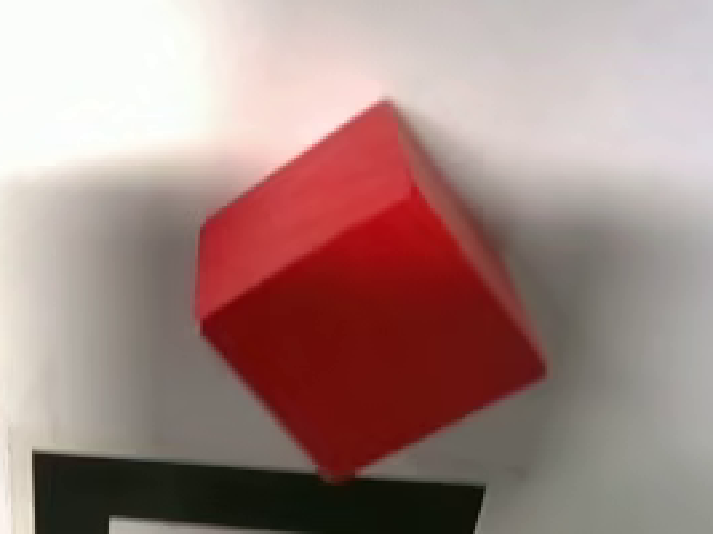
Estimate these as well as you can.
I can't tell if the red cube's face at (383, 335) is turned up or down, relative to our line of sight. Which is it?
Down.
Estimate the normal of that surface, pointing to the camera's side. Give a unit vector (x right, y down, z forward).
[0.12, 0.44, -0.89]
